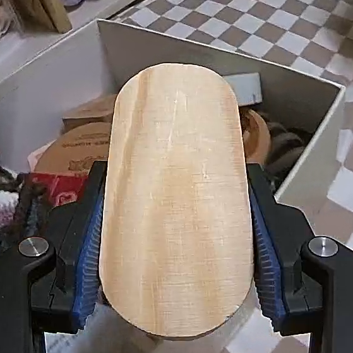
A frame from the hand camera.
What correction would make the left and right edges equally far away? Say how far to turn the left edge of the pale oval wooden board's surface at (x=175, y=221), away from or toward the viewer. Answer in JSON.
{"turn": "toward", "degrees": 2}

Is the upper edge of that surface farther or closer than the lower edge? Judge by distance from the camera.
Farther

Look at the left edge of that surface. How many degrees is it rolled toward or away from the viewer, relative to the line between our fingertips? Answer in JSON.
{"direction": "away", "degrees": 2}

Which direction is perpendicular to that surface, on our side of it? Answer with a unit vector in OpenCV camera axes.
(-0.03, -0.45, -0.89)

